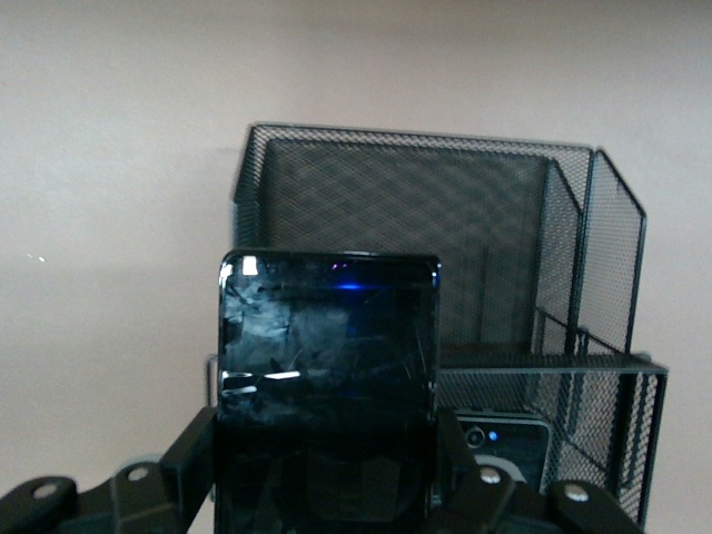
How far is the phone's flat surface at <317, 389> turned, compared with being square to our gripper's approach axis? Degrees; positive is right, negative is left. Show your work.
Normal (right, down, forward): x=-0.02, y=-0.02, z=-1.00
Fingers: x=0.00, y=-0.11, z=0.99
Result: -1
